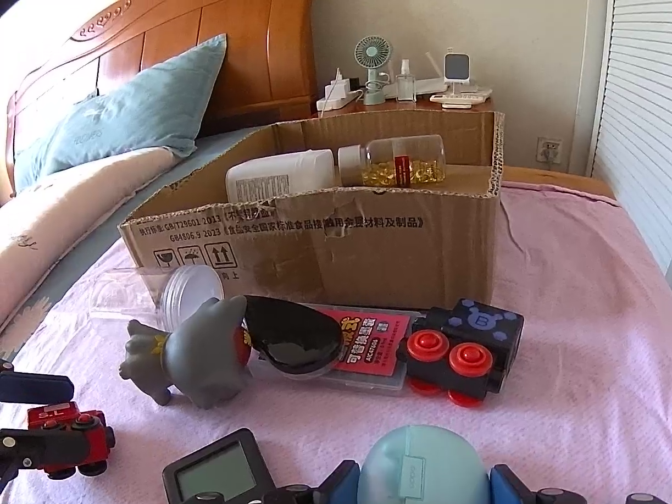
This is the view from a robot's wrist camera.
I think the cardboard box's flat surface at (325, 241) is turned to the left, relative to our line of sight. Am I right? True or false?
true
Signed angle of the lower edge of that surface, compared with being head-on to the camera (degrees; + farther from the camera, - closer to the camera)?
31
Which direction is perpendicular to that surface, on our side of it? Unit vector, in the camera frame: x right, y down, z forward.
x=-0.30, y=0.51, z=-0.80
